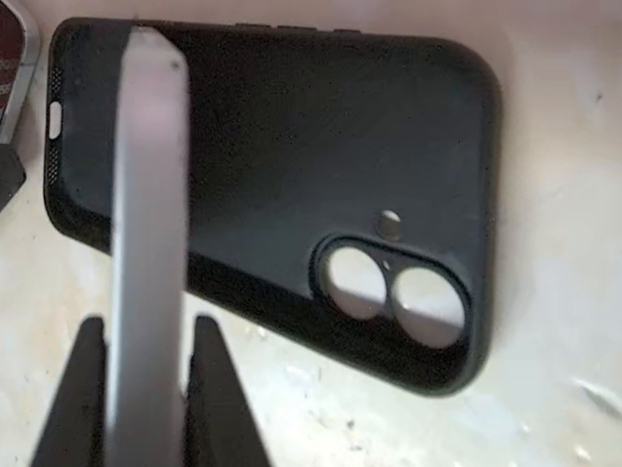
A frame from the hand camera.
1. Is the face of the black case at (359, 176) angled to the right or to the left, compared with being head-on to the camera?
left
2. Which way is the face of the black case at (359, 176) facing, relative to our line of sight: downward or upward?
down
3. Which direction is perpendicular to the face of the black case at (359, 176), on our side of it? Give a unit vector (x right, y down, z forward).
[-0.46, 0.31, -0.83]
